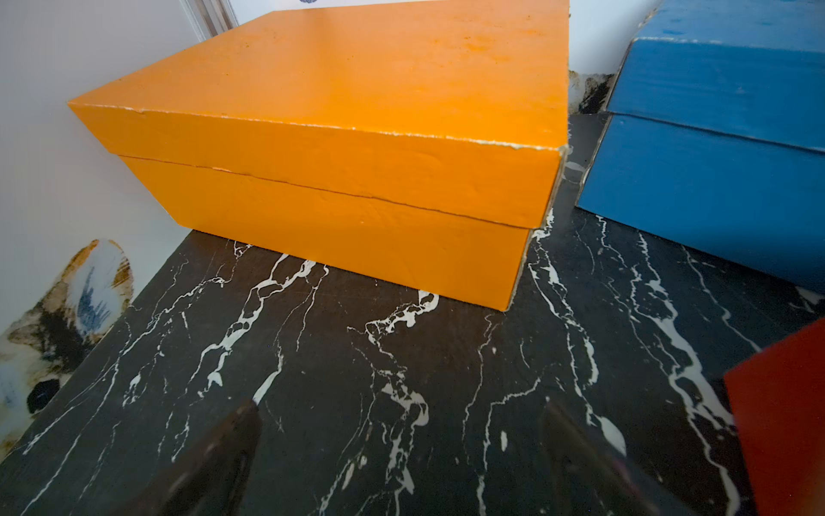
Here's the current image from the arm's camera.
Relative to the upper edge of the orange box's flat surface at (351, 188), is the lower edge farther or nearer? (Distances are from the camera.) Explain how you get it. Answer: Normal (right, down, forward): [-0.34, 0.74, -0.58]
Result: farther
